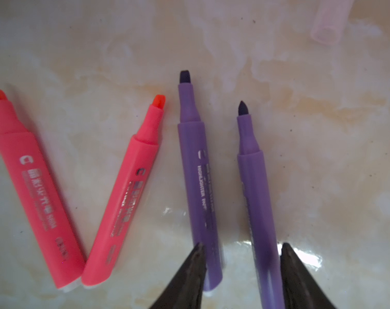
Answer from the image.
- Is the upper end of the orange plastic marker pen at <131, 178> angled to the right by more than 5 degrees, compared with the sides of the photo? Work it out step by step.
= Ends: upper <161, 94>; lower <92, 287>
Result: Yes
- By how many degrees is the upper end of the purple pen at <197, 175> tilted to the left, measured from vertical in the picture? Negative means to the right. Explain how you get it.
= Ends: upper <182, 70>; lower <213, 289>
Result: 8
